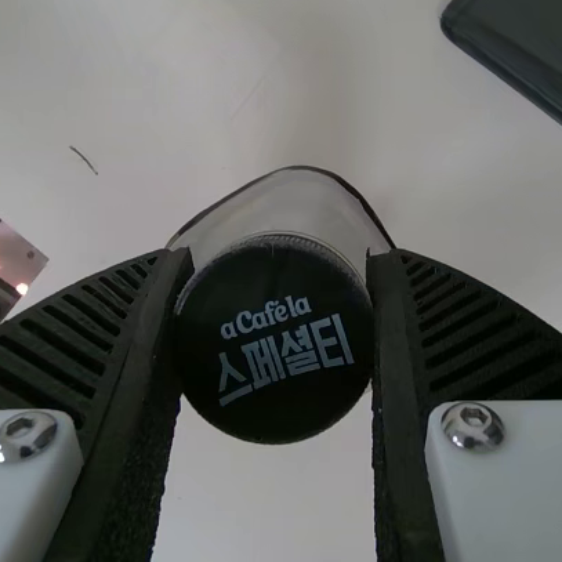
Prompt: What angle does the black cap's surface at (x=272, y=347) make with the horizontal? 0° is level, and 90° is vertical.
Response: 11 degrees

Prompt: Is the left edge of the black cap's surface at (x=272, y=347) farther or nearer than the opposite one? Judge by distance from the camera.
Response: farther

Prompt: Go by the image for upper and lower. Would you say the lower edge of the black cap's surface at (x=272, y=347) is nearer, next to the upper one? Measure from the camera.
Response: no

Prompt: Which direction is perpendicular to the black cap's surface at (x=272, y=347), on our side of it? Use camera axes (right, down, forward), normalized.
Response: (-0.12, 0.24, -0.96)

